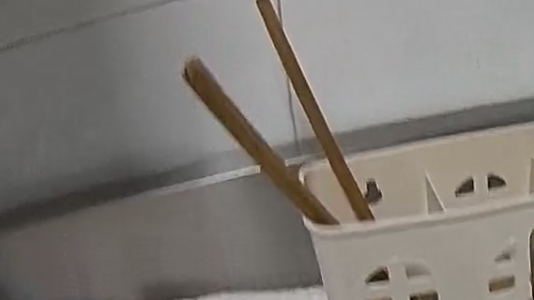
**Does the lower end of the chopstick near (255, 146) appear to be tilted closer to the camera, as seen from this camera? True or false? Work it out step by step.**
Ends: lower (330, 228); upper (185, 61)
Axis, upper to lower (right, down, forward): [0.55, 0.61, 0.57]
Result: false

